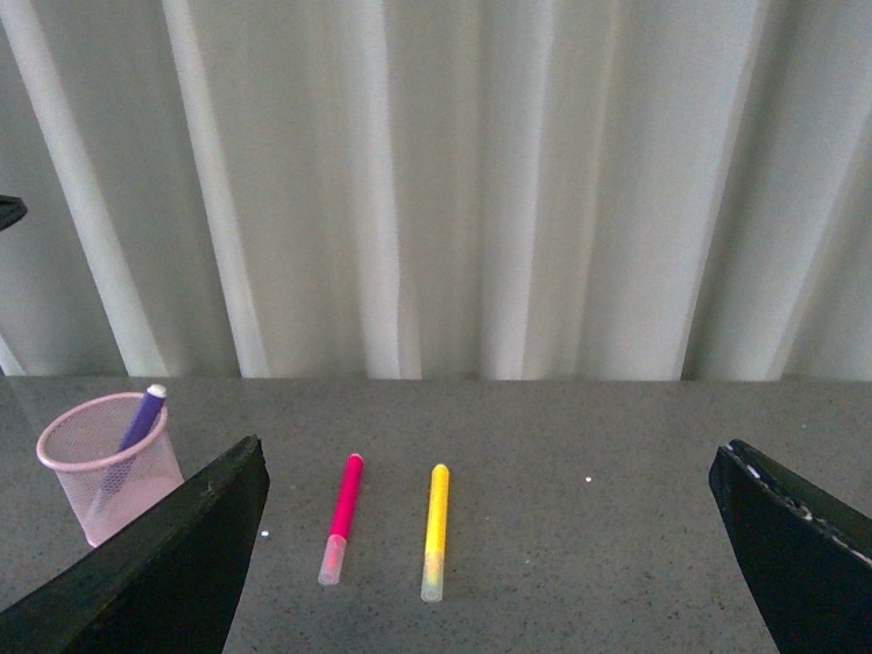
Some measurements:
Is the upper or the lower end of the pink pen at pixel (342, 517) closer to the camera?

lower

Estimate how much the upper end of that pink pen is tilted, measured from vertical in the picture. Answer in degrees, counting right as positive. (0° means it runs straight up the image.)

13

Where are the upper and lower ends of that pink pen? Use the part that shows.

(357, 454) and (327, 585)

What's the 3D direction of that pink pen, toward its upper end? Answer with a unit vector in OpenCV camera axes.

[0.04, -0.51, 0.86]

